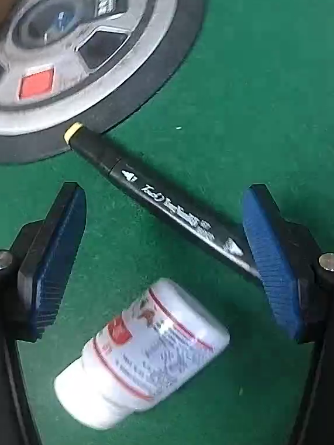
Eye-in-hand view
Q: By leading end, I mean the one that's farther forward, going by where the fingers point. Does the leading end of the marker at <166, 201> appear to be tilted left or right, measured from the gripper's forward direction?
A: left
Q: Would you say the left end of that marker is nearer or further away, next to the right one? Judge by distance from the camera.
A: further away
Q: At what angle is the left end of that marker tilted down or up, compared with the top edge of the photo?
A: up by 36°
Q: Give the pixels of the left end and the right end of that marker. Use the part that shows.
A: <69, 126> and <266, 269>
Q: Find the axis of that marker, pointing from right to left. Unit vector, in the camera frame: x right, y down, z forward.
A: x=-0.74, y=-0.57, z=0.36
